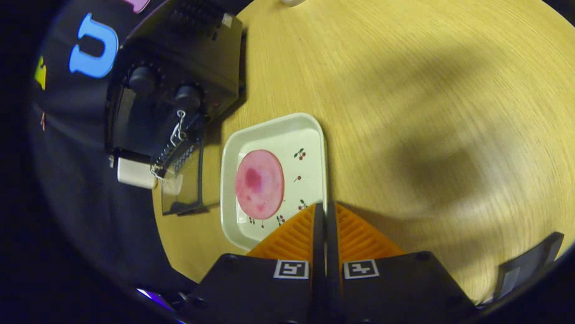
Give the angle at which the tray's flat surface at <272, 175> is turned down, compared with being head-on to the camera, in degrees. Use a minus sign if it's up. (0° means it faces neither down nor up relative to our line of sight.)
-6
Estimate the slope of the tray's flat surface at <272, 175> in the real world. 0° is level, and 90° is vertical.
4°
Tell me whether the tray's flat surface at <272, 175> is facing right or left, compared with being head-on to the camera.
Left
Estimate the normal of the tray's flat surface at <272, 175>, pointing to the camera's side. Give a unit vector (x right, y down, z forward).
[-0.62, -0.13, -0.77]
